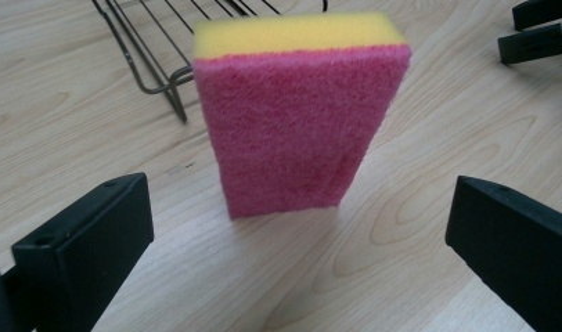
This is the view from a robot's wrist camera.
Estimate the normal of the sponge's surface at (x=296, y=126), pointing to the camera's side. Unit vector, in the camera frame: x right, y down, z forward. (0.15, 0.84, -0.52)
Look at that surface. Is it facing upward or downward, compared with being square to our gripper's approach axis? down
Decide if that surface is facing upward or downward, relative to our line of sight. down
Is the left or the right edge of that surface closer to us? left
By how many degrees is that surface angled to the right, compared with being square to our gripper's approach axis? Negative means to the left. 10
